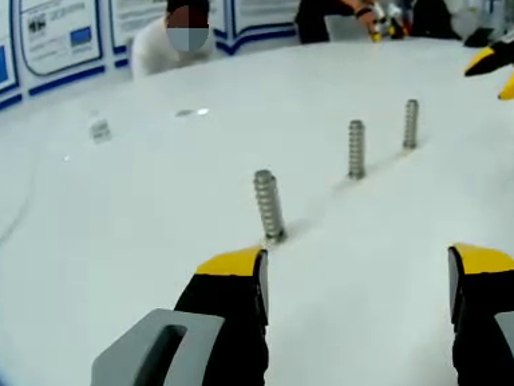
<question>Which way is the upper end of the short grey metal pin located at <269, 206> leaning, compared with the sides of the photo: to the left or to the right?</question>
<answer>left</answer>
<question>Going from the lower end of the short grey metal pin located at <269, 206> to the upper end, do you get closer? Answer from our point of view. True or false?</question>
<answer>true</answer>
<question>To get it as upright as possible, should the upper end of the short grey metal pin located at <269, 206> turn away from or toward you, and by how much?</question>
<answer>turn it 1° toward me</answer>
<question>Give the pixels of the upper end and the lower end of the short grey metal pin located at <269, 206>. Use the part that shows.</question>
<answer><262, 170> and <277, 242></answer>
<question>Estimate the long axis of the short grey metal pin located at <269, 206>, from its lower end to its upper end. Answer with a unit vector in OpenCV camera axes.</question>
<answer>x=-0.16, y=-0.81, z=-0.56</answer>
